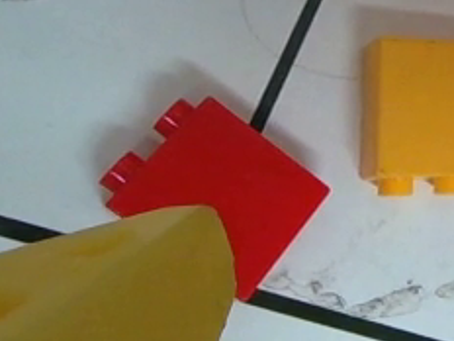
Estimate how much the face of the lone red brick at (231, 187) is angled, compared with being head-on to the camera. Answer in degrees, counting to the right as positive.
6
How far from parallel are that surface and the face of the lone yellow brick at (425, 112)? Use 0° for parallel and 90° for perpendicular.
1°
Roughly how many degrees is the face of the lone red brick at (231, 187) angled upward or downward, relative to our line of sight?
upward by 3°
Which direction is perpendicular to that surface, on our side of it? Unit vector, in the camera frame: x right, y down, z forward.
(0.09, -0.07, -0.99)
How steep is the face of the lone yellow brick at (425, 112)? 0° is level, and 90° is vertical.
1°
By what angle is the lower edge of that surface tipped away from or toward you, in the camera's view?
toward me by 8°
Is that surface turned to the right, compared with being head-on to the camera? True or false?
true
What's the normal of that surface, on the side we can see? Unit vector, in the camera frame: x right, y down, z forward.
(0.10, -0.07, -0.99)
